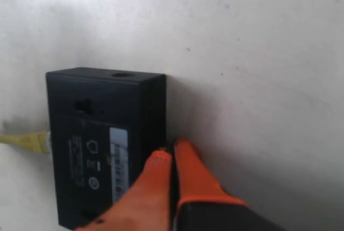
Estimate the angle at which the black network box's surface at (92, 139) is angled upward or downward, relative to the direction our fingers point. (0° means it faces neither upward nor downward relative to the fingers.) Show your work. Normal (right, down, forward): [-0.42, 0.25, -0.87]
Fingers: [-0.01, -0.43, 0.90]
Result: 9° up.
